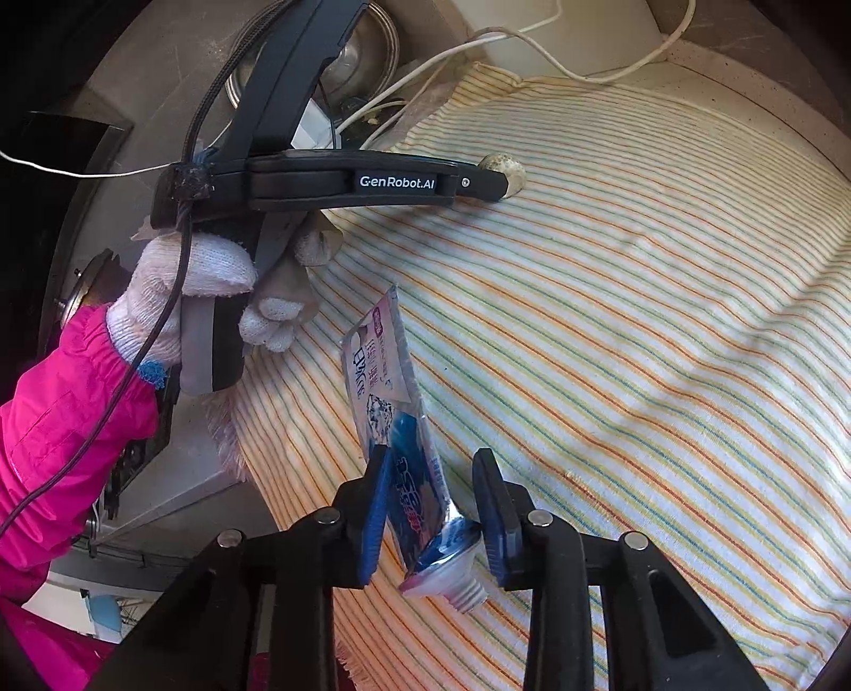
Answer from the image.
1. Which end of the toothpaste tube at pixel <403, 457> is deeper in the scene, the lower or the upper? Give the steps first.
Ends: upper <356, 296>; lower <458, 614>
Axis, lower to upper (right, down, forward): x=-0.29, y=-0.59, z=0.75
Result: the upper end
